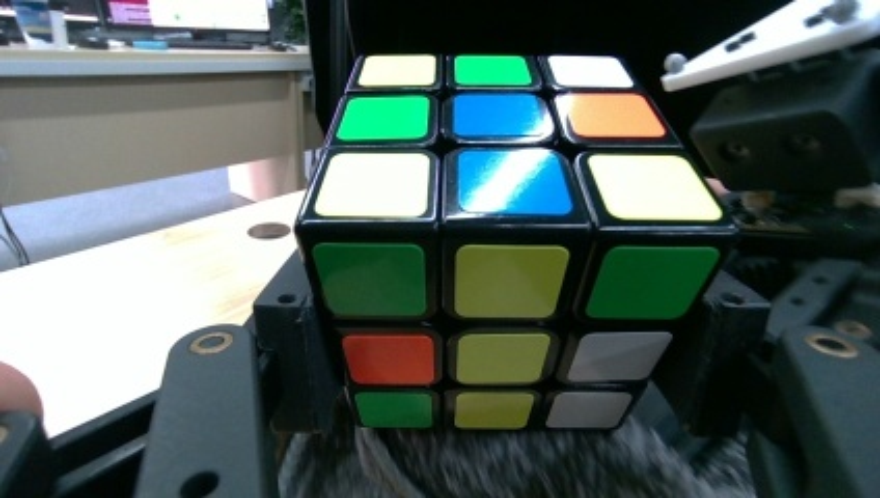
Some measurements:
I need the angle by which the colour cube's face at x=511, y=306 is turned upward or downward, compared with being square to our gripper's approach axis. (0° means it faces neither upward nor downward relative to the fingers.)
24 degrees downward

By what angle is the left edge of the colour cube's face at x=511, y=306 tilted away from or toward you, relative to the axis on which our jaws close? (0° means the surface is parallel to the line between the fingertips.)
2 degrees away from me

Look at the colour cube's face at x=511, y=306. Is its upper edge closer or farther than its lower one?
Closer

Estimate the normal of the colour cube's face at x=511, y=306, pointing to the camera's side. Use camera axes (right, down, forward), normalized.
(-0.04, 0.66, -0.75)

